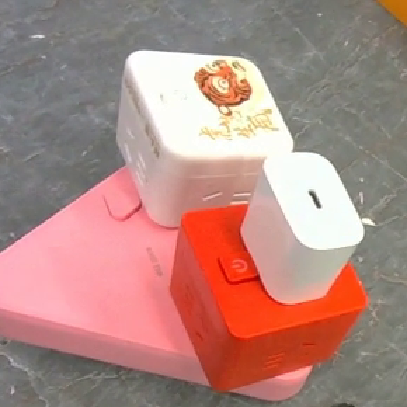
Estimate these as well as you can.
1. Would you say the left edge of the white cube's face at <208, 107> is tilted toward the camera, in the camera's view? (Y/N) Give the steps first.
Normal (right, down, forward): x=0.16, y=-0.56, z=-0.81
Result: Y
